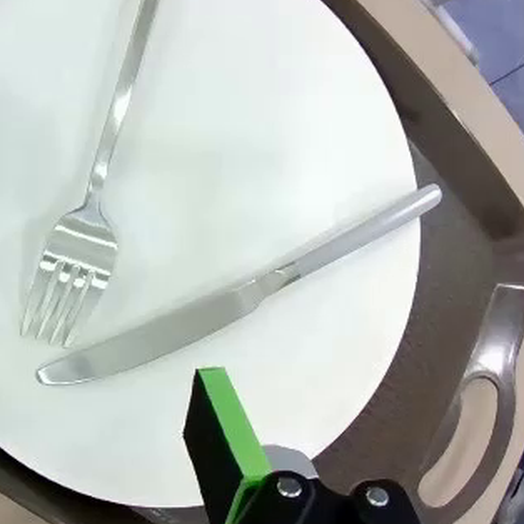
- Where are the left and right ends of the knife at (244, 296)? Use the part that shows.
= (42, 389) and (439, 189)
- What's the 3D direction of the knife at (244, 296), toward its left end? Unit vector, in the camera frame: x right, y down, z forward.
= x=-0.80, y=0.38, z=-0.46
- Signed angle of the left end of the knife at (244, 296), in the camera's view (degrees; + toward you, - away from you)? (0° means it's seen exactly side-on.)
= 28
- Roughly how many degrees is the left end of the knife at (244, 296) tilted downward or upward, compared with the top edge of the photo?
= down by 27°
